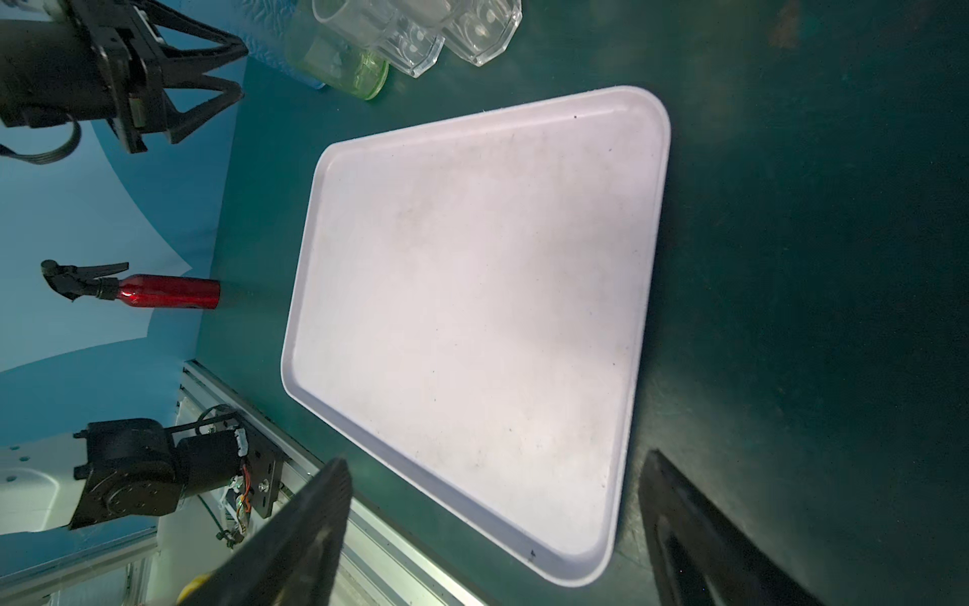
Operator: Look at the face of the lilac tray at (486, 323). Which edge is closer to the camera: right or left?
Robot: The right edge.
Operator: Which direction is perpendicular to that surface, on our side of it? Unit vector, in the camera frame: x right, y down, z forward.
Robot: (-0.58, -0.07, -0.81)
